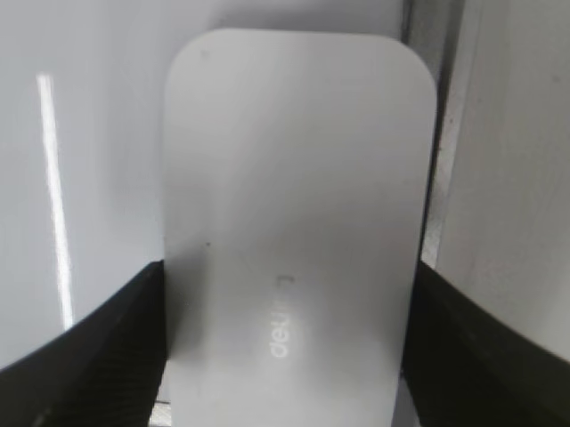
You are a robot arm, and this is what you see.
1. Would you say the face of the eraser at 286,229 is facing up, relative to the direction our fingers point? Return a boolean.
true
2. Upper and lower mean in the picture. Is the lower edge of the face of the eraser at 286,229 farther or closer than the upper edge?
farther
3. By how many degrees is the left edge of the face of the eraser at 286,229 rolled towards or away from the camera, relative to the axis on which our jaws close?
away by 5°
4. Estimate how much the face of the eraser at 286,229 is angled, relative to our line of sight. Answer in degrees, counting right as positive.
-3
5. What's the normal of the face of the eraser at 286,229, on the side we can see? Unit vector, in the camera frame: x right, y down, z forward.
(-0.06, 0.25, -0.97)
